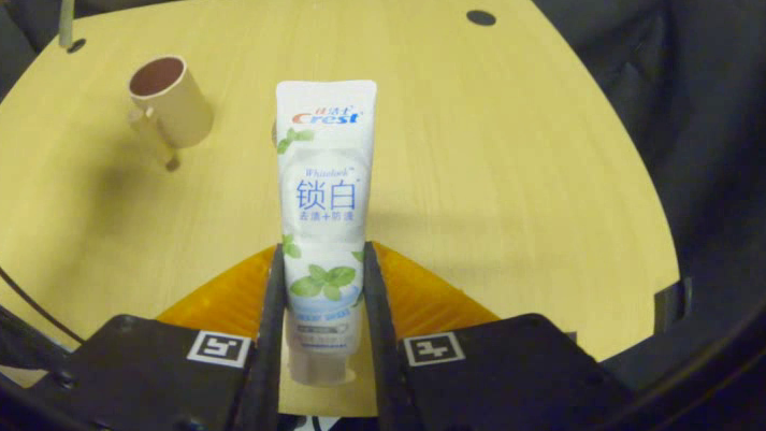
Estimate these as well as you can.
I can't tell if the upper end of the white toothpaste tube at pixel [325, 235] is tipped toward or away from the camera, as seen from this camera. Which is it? Toward
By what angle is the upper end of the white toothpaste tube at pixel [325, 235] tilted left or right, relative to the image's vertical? 1 deg left
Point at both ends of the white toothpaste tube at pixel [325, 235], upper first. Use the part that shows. [323, 80] and [327, 385]
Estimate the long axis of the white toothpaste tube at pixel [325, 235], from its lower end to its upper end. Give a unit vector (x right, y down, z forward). (0.01, -0.95, -0.30)
